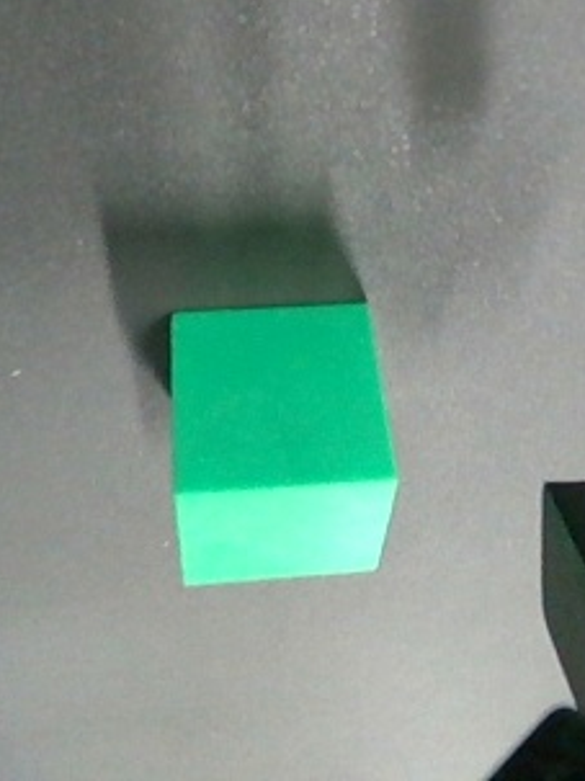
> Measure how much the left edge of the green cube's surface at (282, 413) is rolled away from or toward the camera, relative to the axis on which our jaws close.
Toward by 4 degrees.
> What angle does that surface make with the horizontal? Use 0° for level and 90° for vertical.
87 degrees.
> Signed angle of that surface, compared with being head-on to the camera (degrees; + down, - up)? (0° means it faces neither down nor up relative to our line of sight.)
-28
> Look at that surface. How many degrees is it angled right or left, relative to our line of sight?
Right by 1 degree.
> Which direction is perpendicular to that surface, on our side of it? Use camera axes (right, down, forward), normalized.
[0.03, -0.49, -0.87]
